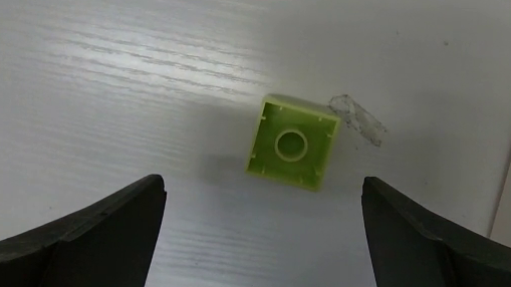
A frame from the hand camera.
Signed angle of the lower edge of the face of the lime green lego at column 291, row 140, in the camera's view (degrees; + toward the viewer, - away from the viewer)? 0
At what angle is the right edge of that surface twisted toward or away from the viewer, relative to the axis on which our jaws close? 4 deg toward
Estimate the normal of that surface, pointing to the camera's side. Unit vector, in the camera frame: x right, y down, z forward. x=-0.12, y=0.00, z=-0.99
